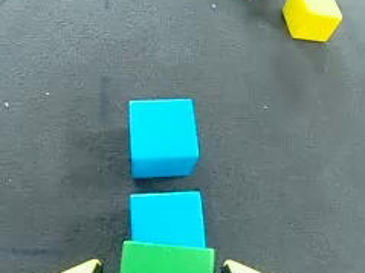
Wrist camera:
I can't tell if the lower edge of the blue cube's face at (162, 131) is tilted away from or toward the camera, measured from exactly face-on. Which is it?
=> Toward.
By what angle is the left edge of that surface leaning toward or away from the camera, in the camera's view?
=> Toward by 5 deg.
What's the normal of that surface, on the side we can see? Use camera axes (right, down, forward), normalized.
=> (0.13, -0.37, -0.92)
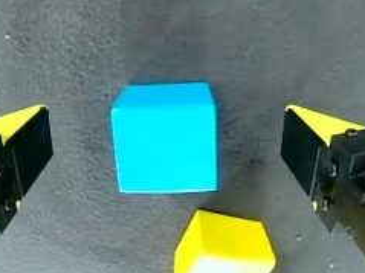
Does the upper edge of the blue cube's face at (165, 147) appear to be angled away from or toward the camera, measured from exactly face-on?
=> Toward.
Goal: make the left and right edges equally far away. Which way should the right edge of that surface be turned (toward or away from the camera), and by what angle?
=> Turn it away from the camera by 3 deg.
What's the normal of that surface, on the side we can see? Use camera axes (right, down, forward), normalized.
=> (0.00, 0.37, -0.93)
